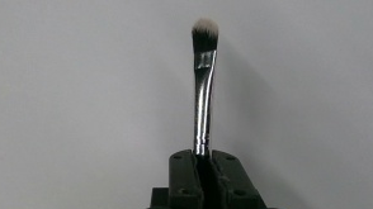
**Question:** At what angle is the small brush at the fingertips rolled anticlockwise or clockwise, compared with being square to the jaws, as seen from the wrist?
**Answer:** 0°

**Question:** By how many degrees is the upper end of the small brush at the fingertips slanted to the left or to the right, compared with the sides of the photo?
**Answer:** to the right by 2°

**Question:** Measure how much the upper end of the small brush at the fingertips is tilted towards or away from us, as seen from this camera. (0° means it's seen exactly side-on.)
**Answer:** towards us by 3°

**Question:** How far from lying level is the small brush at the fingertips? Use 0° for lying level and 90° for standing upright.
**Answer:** 26°

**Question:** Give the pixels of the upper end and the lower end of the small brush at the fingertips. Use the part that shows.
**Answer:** (206, 19) and (201, 157)

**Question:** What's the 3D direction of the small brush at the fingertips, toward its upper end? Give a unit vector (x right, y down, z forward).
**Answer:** [0.02, -0.99, -0.10]

